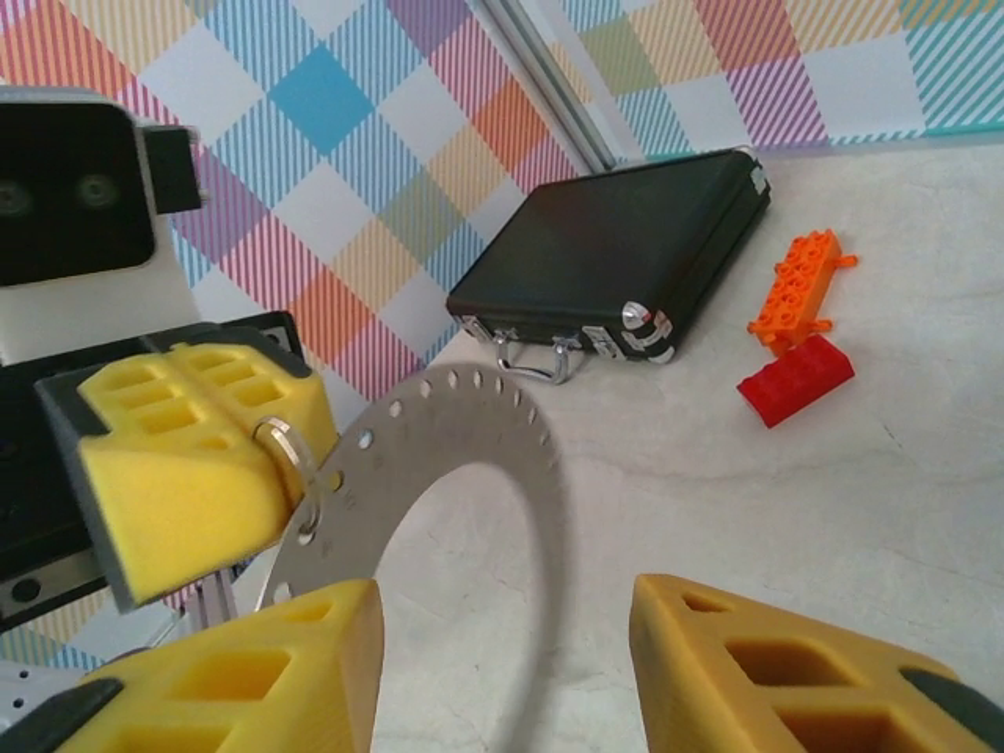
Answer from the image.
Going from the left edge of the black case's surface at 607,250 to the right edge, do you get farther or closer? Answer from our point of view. closer
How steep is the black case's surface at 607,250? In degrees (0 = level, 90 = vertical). 0°
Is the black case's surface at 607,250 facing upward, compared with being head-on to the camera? yes
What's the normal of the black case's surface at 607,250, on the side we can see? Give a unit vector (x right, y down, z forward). (-0.58, -0.62, -0.52)
